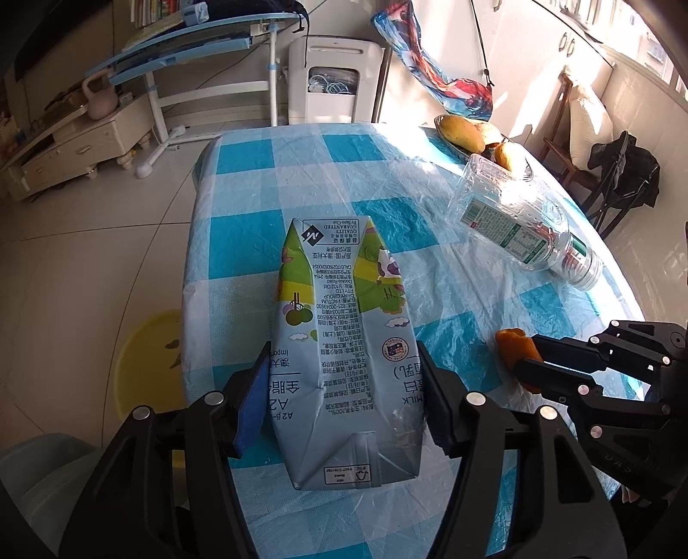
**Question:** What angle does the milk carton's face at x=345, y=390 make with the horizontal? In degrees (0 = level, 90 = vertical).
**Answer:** 7°

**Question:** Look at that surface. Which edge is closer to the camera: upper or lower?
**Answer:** lower

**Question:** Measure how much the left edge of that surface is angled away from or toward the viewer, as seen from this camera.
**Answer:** 1° toward

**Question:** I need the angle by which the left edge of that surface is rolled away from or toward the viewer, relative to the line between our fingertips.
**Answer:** 0°

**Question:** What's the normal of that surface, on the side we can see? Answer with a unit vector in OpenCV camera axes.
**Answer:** [0.02, -0.58, -0.81]

